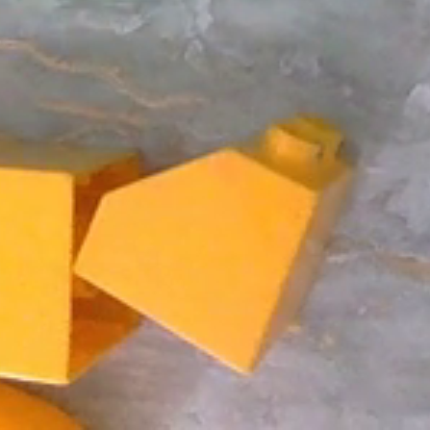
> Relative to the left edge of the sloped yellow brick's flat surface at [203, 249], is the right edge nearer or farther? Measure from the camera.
Nearer.
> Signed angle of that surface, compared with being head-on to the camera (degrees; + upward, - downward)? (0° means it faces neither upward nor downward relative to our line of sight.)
-11
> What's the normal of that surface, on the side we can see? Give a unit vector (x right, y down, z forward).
[-0.28, 0.16, -0.94]
